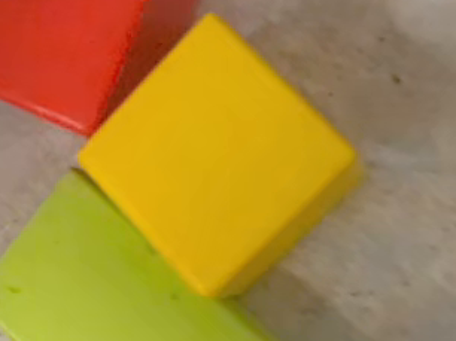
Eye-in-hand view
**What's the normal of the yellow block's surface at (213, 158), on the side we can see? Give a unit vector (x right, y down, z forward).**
(-0.16, -0.05, -0.99)

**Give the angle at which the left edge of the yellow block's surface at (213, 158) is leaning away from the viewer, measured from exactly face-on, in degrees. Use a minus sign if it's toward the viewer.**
10

